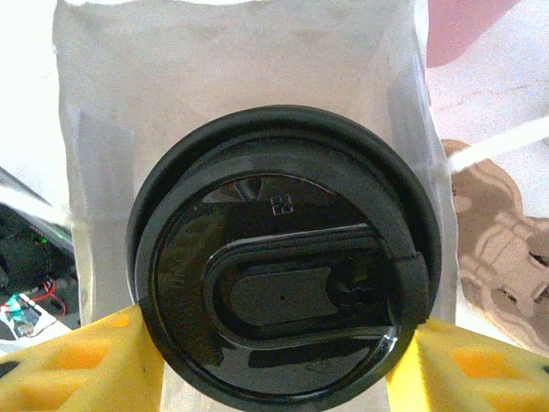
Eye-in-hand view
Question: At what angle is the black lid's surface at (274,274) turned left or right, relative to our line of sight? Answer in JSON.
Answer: {"direction": "left", "degrees": 7}

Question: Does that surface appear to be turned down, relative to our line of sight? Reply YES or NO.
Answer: YES

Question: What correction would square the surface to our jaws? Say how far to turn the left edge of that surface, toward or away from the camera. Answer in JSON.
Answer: {"turn": "toward", "degrees": 6}

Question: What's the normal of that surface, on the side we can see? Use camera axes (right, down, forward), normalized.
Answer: x=-0.11, y=0.19, z=-0.97

